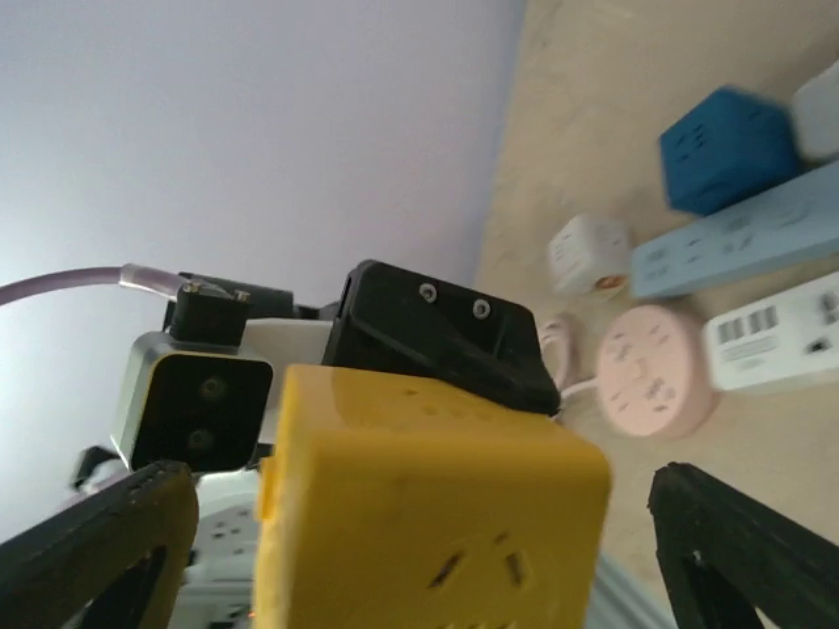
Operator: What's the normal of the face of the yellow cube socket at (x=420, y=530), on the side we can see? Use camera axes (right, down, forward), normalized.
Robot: (0.26, 0.11, -0.96)
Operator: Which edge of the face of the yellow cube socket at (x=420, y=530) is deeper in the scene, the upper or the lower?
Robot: lower
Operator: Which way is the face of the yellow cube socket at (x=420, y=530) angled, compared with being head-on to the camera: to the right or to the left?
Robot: right
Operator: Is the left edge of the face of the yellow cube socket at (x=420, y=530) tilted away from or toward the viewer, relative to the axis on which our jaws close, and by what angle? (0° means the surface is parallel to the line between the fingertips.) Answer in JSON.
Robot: {"direction": "toward", "degrees": 16}
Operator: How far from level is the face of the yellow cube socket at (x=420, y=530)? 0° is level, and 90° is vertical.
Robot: 89°
